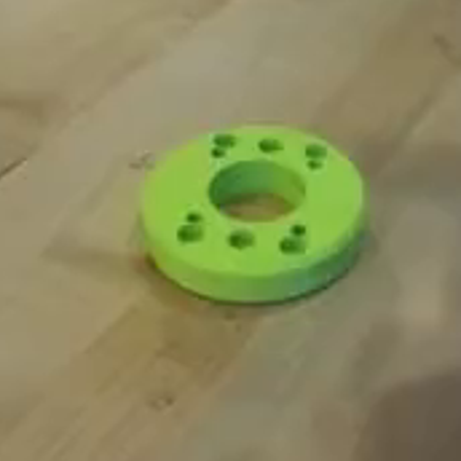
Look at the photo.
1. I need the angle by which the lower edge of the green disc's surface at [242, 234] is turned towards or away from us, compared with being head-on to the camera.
Towards us by 45°.
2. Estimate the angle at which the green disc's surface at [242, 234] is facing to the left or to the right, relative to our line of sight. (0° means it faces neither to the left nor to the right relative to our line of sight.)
To the left by 1°.
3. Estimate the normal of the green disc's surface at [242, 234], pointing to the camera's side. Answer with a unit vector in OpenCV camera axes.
x=-0.02, y=-0.71, z=-0.71
